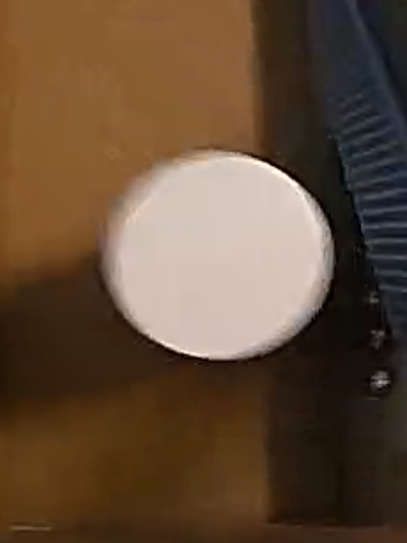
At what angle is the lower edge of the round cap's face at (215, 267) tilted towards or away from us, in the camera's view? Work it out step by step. Normal (right, down, forward): [-0.03, -0.01, -1.00]
Result: Towards us by 1 deg.
